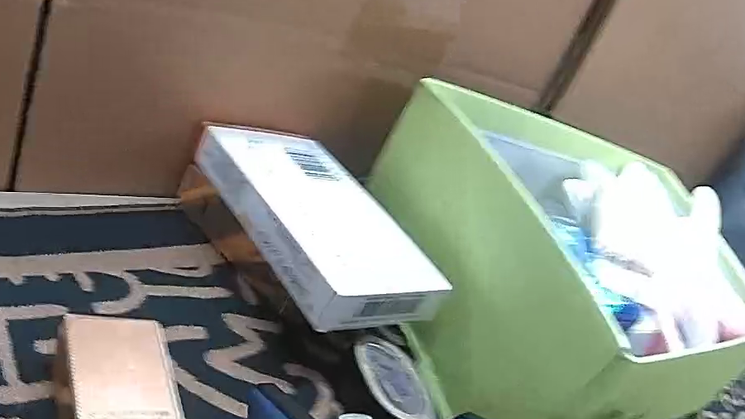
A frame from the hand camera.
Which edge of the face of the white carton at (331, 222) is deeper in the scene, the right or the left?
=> Right.
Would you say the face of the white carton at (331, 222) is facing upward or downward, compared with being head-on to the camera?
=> Up.
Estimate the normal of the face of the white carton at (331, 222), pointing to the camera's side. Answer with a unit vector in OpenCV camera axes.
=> x=0.41, y=-0.80, z=-0.44
